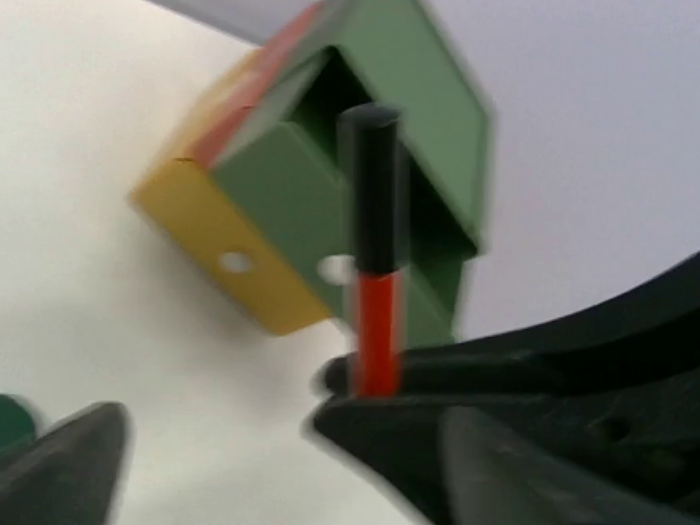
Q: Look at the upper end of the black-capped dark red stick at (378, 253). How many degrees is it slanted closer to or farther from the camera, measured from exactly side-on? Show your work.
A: Ends: upper (377, 103); lower (379, 395)
Axis, lower to upper (right, down, forward): (-0.04, -0.85, -0.52)
Result: 33° closer
